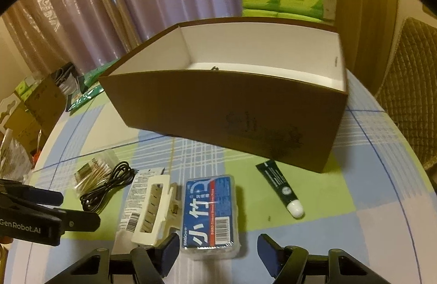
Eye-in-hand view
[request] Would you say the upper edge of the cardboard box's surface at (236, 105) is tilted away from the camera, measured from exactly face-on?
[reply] No
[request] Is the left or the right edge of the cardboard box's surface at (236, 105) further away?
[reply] Left
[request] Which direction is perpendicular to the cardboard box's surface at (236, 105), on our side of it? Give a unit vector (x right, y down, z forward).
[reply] [-0.42, 0.72, -0.55]
